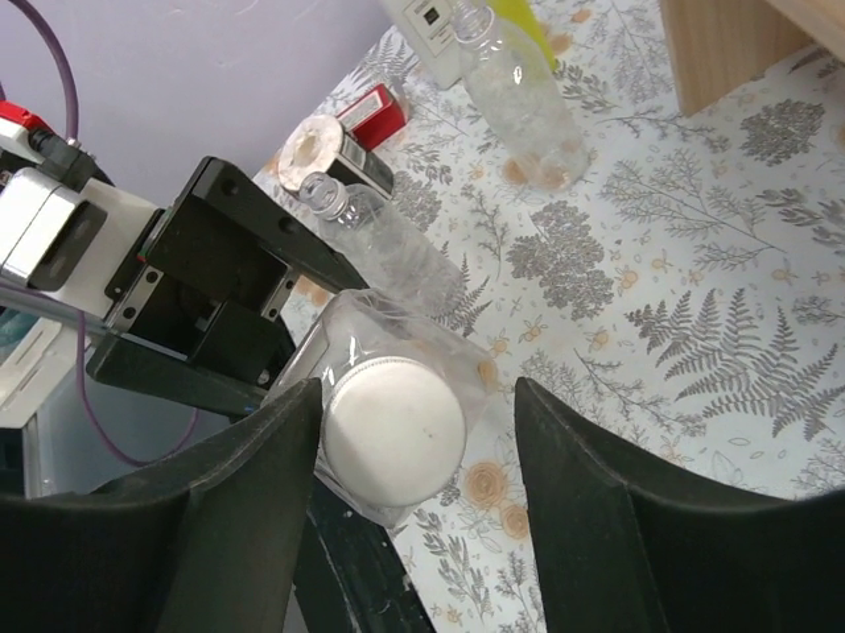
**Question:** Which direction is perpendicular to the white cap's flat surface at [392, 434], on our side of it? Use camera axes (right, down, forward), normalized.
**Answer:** [0.09, -0.08, -0.99]

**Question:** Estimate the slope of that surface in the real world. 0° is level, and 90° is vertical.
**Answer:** 40 degrees

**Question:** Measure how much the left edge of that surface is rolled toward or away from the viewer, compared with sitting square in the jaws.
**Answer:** toward by 5 degrees

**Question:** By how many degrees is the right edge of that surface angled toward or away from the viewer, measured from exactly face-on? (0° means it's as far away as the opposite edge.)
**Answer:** away by 2 degrees

